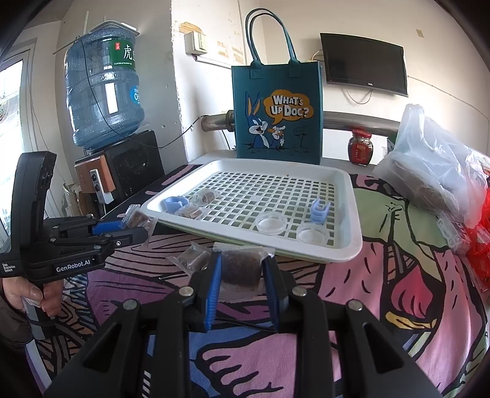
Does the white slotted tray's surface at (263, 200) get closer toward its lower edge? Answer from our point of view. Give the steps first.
Normal (right, down, forward): (-0.08, -0.88, -0.47)
Result: yes
